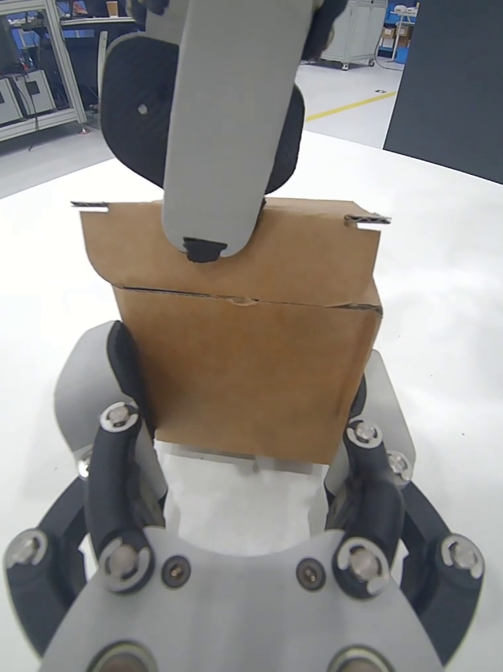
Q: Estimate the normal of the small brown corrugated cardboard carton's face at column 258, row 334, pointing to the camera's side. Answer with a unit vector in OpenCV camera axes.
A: x=-0.12, y=0.52, z=-0.84
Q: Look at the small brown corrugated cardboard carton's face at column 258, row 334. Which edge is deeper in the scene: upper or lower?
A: Lower.
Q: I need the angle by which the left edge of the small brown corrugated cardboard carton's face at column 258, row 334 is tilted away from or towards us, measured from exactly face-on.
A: 7° away.
